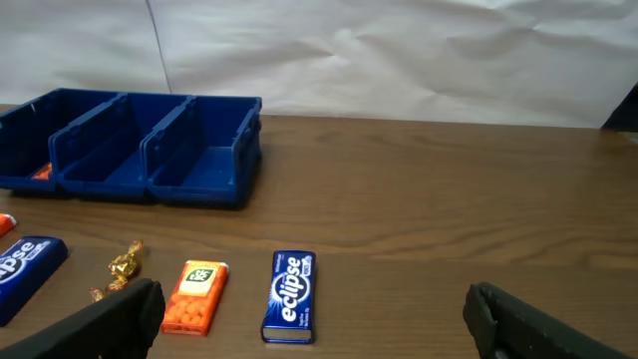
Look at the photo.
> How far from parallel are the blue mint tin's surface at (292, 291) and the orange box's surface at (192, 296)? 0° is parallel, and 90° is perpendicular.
4°.
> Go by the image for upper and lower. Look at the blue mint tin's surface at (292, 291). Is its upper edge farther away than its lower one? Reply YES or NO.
YES
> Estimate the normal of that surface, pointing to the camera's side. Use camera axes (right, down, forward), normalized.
x=0.03, y=-0.82, z=-0.58
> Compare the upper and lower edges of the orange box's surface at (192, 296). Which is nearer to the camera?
The lower edge.
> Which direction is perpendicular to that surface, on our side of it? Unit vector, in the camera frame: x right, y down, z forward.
x=0.03, y=-0.78, z=-0.63
